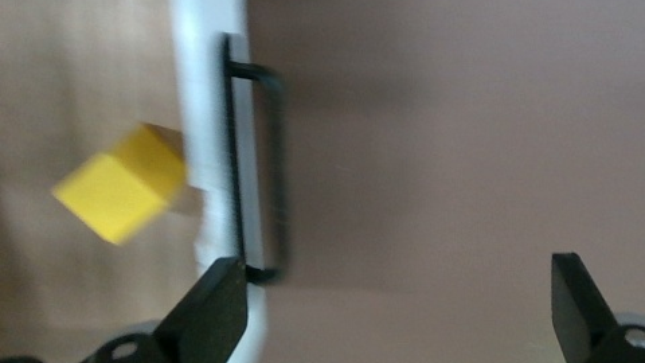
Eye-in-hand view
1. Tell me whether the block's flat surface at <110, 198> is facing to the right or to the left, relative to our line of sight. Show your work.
Normal (right, down, forward): [-0.18, 0.31, -0.93]
Result: left
